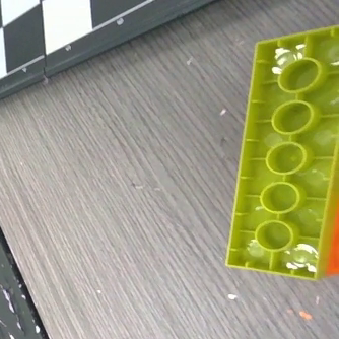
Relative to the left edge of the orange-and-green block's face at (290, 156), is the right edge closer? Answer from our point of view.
Yes.
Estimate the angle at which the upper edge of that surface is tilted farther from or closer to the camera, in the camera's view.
Farther from the camera by 2 degrees.
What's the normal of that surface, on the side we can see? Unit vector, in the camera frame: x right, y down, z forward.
[-0.41, -0.02, -0.91]
